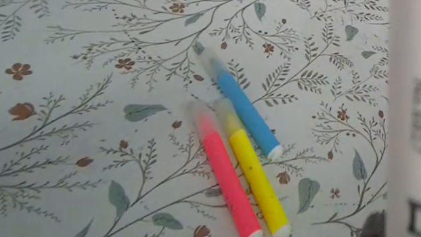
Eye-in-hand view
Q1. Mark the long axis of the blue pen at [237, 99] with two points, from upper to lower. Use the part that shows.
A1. [197, 41] and [278, 157]

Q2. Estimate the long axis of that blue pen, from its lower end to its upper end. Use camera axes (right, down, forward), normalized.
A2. [-0.48, -0.70, 0.53]

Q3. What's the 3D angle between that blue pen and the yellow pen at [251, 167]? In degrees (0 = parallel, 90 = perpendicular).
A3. 7°

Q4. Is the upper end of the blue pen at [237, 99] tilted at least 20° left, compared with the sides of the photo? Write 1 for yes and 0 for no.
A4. 1

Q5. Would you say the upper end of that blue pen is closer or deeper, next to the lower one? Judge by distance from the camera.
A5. Deeper

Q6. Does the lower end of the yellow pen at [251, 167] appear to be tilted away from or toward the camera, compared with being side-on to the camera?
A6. Toward

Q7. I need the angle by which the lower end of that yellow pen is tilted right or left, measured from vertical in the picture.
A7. Right by 25°

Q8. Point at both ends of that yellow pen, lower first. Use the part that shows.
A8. [283, 236] and [221, 100]

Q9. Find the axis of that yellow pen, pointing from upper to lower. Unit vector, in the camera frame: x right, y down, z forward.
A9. [0.36, 0.76, -0.54]

